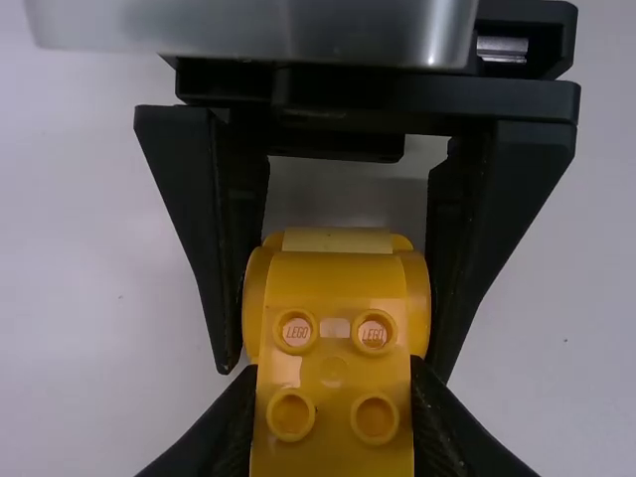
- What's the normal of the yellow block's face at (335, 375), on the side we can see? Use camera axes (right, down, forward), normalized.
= (-0.03, -0.39, -0.92)
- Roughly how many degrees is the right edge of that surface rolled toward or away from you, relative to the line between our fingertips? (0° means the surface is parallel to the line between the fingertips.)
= 0°
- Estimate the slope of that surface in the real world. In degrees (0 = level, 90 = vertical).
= 1°
